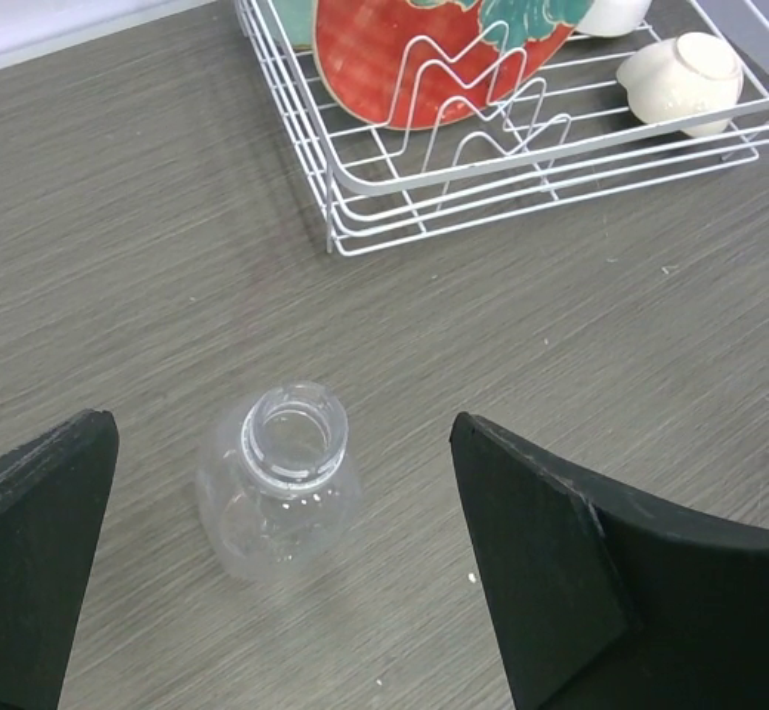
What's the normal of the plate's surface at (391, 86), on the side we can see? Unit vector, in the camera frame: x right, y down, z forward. [0.42, 0.65, -0.64]
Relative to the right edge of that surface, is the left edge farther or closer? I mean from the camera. Closer
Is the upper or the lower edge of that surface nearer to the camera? Upper
